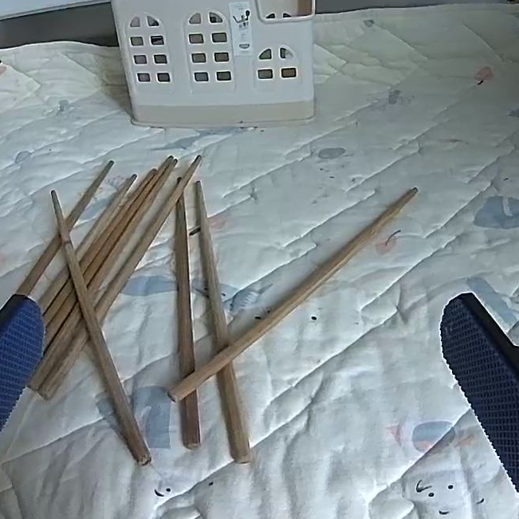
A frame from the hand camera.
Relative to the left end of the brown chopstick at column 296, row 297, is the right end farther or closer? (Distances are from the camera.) Farther
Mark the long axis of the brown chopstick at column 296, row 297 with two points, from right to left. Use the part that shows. column 415, row 188 and column 171, row 398
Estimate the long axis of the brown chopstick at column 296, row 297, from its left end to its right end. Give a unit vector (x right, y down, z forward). x=0.67, y=-0.50, z=0.54
